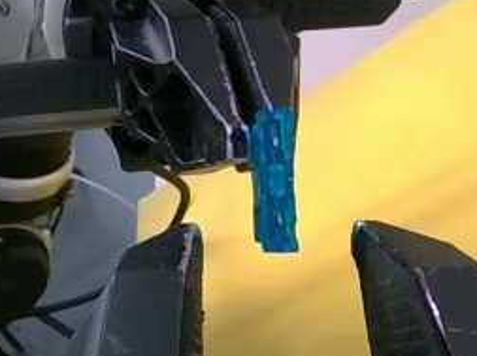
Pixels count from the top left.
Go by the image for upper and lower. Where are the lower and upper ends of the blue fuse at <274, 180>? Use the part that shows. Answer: <276, 251> and <272, 108>
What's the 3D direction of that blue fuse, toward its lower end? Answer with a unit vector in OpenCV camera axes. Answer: (0.00, 0.87, -0.49)
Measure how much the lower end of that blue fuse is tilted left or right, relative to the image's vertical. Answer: 1 degree right
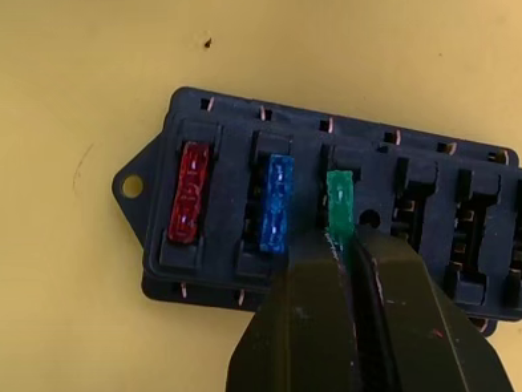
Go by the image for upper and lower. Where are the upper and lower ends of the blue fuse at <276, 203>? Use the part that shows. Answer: <281, 155> and <270, 252>
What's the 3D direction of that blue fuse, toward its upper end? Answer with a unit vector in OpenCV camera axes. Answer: (0.12, -0.99, 0.00)
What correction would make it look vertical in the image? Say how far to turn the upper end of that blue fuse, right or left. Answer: Turn it 7 degrees left
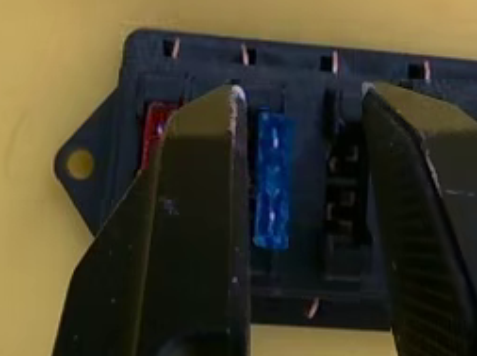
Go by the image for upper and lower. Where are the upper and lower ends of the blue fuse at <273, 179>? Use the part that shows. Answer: <274, 112> and <272, 249>
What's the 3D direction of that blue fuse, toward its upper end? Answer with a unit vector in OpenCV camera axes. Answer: (0.03, -1.00, 0.09)
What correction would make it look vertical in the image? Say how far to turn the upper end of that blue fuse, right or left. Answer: Turn it 1 degree left
